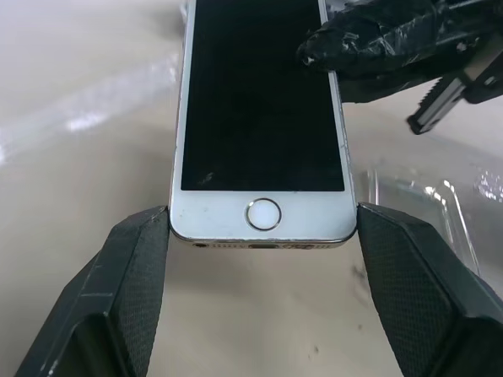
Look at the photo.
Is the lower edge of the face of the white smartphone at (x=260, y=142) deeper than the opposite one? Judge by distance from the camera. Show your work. Normal (right, down, forward): (0.00, -0.38, -0.93)
Result: No
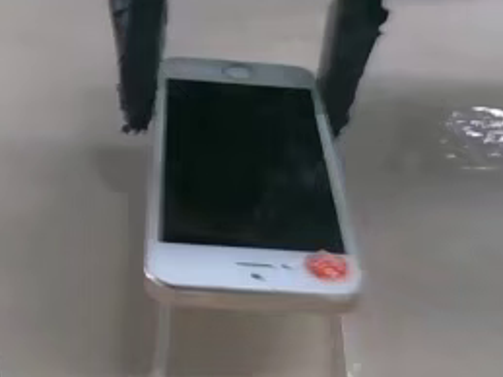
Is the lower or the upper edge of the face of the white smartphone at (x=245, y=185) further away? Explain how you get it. Normal (right, down, forward): (0.10, -0.78, -0.62)
Result: Upper
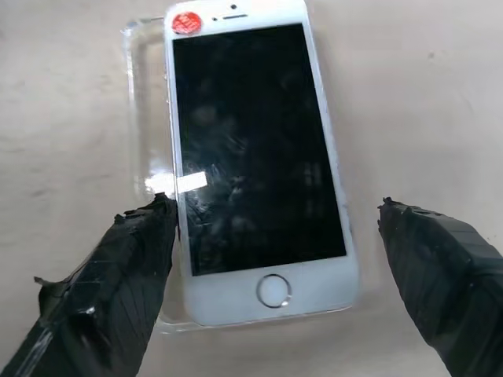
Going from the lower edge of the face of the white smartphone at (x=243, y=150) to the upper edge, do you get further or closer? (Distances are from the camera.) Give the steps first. Normal (right, down, forward): (0.02, -0.23, -0.97)
Result: Further
